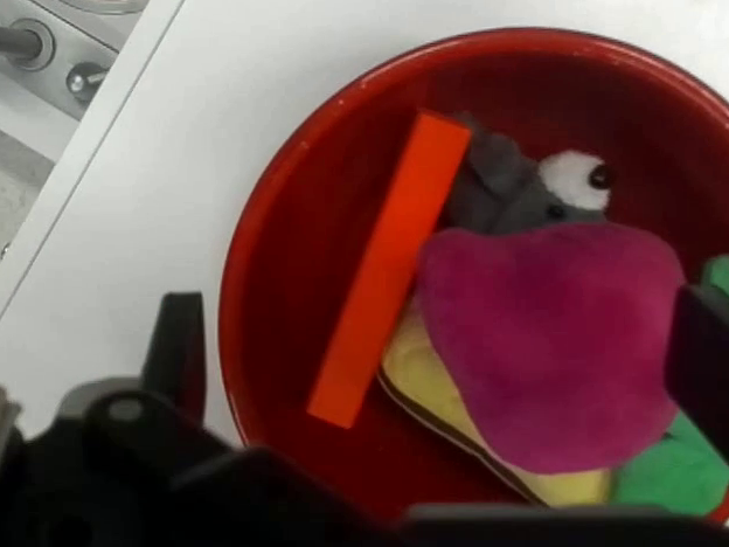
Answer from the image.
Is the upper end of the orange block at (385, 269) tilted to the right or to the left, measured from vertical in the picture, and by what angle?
To the right by 21°.

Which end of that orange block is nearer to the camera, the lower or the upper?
The upper end.

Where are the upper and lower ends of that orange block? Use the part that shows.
(444, 117) and (327, 421)

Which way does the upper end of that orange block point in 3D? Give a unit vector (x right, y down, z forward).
(0.34, -0.89, -0.29)

